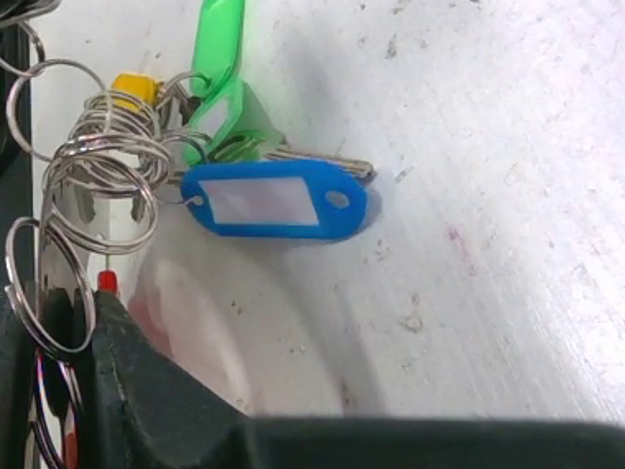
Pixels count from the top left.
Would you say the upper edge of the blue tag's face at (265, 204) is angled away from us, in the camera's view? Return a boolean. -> false
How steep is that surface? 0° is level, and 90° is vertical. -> 47 deg
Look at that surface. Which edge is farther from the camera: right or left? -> left
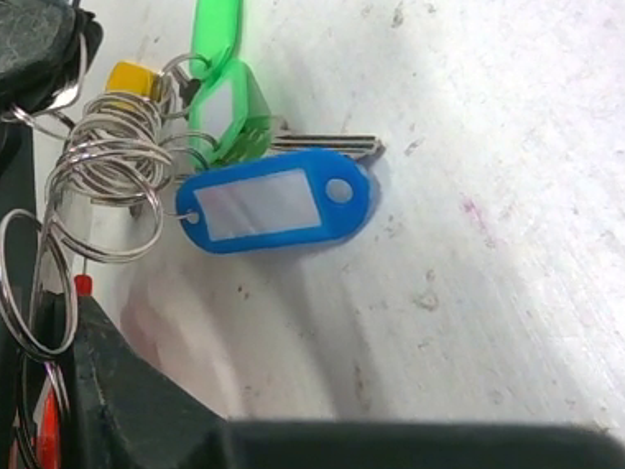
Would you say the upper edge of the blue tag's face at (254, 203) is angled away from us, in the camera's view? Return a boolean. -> false
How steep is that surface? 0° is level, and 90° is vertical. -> 38 deg
